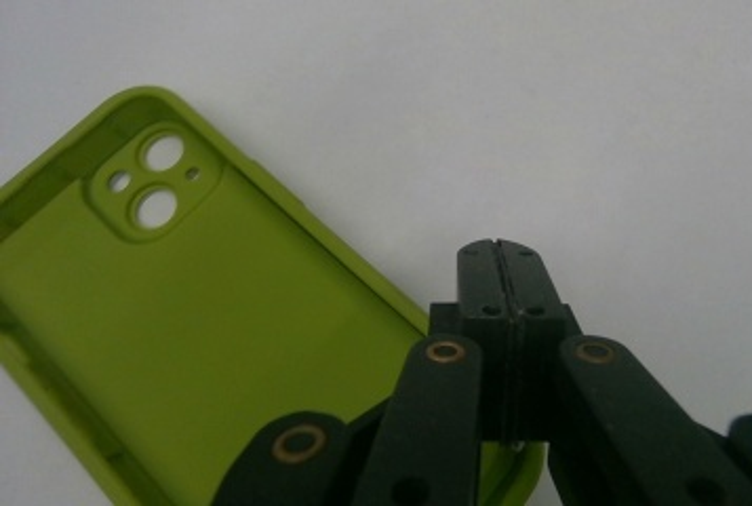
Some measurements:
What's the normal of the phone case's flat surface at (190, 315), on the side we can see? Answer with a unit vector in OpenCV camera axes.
[-0.18, -0.29, -0.94]
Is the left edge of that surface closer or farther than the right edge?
farther
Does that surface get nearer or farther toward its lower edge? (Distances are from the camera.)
nearer
